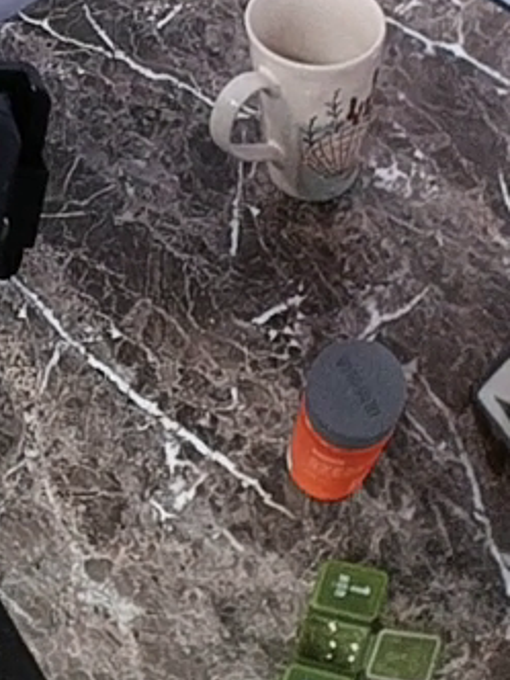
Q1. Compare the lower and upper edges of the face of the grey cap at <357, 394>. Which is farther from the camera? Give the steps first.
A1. Normal (right, down, forward): (0.02, -0.45, -0.89)
Result: the upper edge

